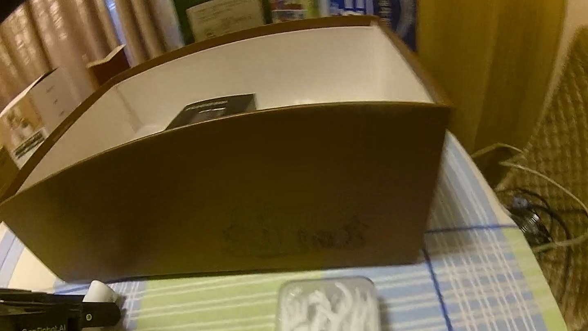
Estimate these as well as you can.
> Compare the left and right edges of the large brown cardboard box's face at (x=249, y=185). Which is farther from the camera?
left
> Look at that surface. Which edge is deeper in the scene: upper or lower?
lower
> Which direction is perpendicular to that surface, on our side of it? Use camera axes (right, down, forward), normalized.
x=-0.07, y=0.60, z=-0.79
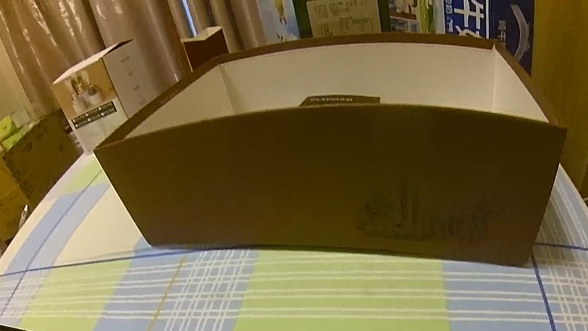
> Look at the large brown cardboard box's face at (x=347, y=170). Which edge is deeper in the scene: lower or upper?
lower
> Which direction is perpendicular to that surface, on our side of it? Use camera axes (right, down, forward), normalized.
x=-0.28, y=0.53, z=-0.80
